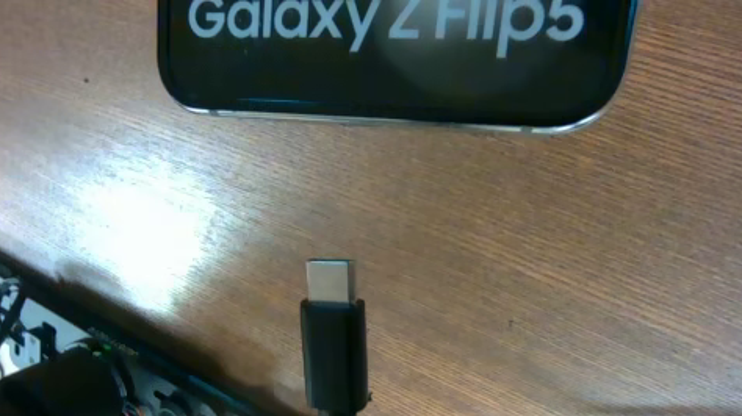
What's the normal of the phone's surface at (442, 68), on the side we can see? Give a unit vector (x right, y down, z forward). (-0.24, 0.01, -0.97)
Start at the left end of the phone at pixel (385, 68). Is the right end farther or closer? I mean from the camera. closer
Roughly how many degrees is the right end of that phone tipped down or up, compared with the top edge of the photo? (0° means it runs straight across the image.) 2 degrees down
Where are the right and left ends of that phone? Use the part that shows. (623, 78) and (158, 59)
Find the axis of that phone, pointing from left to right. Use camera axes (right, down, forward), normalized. (0.96, 0.12, -0.24)
